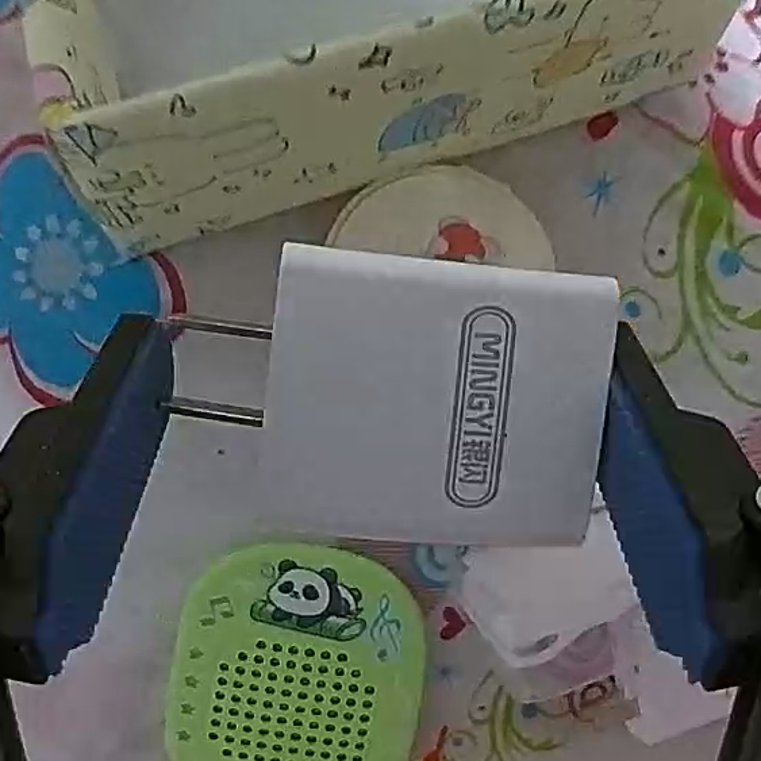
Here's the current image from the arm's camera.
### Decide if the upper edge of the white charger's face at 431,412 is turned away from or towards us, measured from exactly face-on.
towards

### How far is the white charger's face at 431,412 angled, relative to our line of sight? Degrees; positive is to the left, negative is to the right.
-6

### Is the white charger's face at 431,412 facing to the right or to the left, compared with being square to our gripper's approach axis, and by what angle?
1 deg right

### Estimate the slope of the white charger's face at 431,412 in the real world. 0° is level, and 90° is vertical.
17 deg

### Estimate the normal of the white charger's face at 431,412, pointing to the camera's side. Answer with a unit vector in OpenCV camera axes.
x=0.04, y=0.18, z=-0.98

